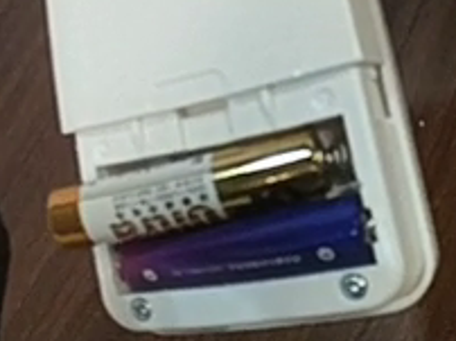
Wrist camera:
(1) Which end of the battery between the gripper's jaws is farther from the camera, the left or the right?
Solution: The left end.
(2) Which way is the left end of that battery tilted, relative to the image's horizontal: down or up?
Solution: Down.
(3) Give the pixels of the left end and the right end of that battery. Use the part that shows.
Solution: (x=48, y=224) and (x=347, y=149)
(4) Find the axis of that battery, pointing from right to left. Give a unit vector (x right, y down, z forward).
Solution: (-0.88, 0.25, 0.40)
